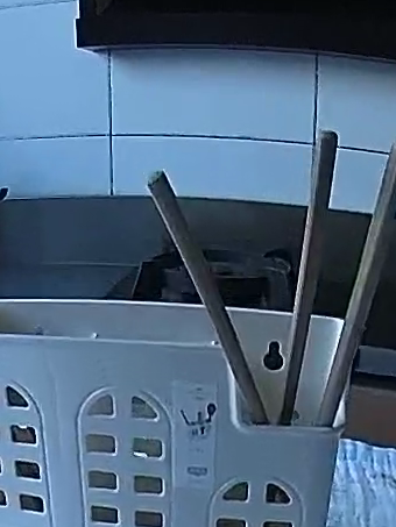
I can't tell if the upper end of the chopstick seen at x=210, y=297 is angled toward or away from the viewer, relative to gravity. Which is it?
toward the viewer
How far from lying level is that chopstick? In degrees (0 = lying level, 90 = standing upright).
58 degrees
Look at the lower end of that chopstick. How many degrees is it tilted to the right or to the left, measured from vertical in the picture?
to the right by 24 degrees
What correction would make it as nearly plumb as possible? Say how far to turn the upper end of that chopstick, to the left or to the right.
turn it to the right by 21 degrees
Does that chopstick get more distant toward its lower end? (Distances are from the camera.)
yes
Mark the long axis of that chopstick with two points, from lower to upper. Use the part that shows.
x=262, y=425 and x=153, y=173
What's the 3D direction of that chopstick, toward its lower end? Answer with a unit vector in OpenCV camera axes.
(0.32, 0.77, 0.55)
